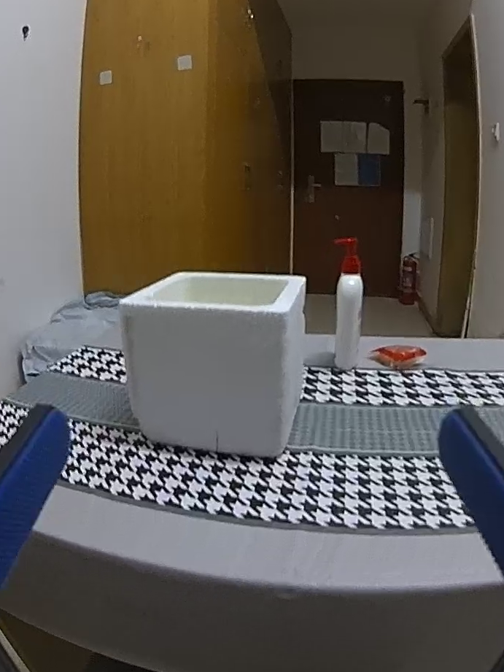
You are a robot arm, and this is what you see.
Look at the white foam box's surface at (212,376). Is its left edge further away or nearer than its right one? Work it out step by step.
Normal (right, down, forward): [-0.23, 0.30, -0.93]
Result: further away

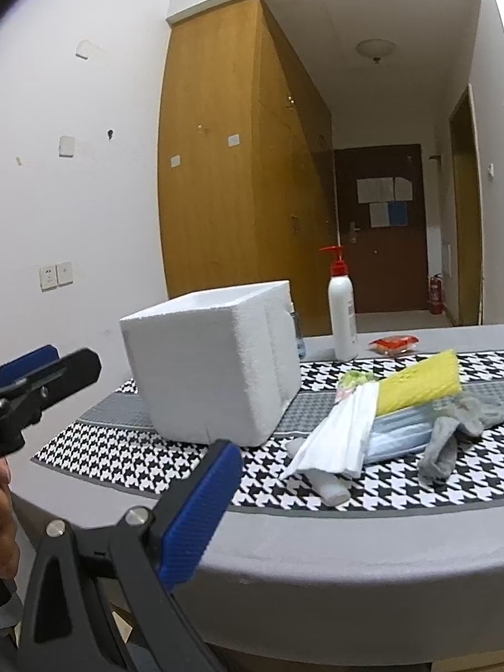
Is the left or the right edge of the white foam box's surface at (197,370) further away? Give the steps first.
Normal (right, down, forward): [-0.39, 0.28, -0.88]
Result: left

